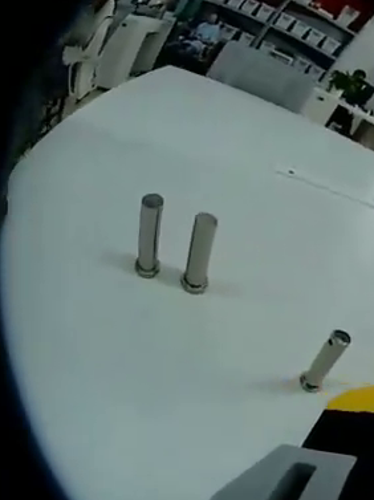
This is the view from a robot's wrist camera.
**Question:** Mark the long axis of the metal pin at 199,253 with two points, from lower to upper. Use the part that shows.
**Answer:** 196,294 and 206,212

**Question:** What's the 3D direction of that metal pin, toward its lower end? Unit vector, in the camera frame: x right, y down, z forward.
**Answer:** [-0.08, 0.78, 0.62]

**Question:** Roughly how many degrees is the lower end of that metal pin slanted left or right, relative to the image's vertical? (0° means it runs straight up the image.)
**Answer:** Left by 7 degrees.

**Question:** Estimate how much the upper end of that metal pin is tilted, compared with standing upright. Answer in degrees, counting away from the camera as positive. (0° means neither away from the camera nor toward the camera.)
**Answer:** 2

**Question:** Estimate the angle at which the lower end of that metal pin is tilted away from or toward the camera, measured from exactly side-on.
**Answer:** Away from the camera by 40 degrees.

